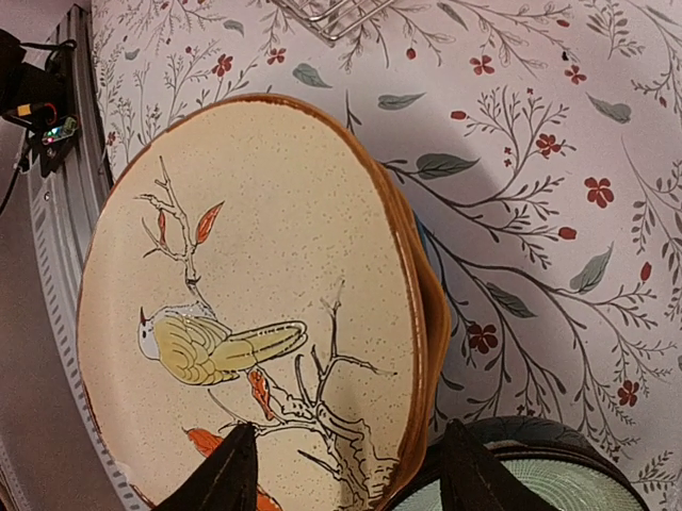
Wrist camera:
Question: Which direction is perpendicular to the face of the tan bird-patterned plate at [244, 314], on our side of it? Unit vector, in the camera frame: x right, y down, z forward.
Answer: x=-0.41, y=-0.14, z=-0.90

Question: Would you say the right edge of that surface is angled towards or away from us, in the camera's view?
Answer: Towards us

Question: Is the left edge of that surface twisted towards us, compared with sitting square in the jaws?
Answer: No

